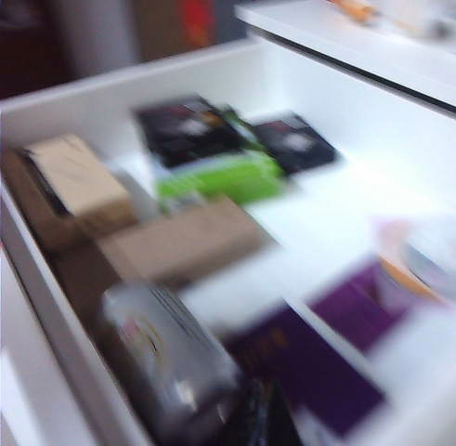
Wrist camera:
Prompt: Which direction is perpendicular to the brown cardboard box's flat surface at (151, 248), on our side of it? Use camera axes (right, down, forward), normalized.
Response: x=-0.11, y=-0.75, z=-0.66

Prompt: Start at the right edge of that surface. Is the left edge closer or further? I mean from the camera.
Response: further

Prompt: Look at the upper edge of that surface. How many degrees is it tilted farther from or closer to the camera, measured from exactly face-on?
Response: 46 degrees farther

